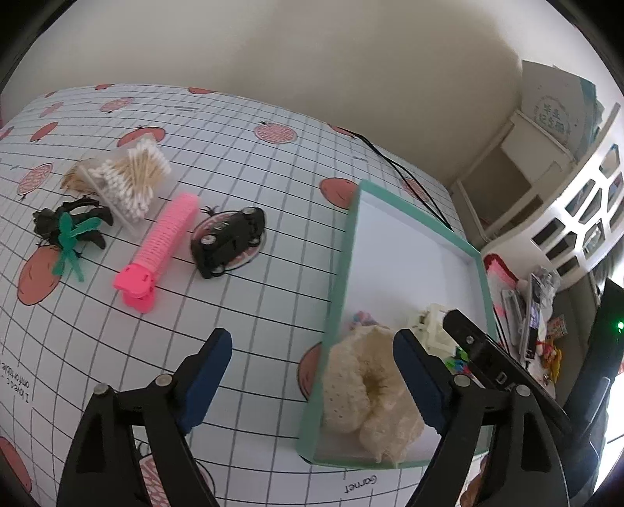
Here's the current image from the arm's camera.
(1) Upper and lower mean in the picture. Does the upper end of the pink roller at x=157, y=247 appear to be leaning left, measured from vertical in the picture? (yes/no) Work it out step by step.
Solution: Ends: upper x=194, y=193; lower x=127, y=304
Result: No
